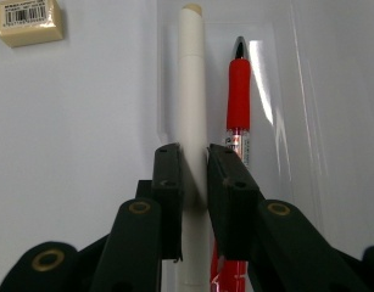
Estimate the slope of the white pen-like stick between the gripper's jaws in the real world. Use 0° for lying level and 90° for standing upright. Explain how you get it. Ends: upper (190, 4); lower (196, 291)
Axis, lower to upper (right, down, forward): (-0.02, -0.99, 0.13)
Up: (0.05, -0.21, -0.98)
Result: 5°
